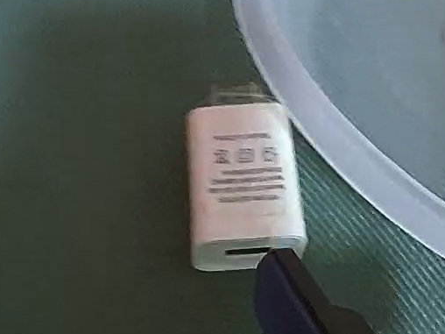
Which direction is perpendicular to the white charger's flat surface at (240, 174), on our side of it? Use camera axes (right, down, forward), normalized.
[-0.02, -0.46, -0.89]
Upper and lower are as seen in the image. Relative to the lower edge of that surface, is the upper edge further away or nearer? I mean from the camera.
further away
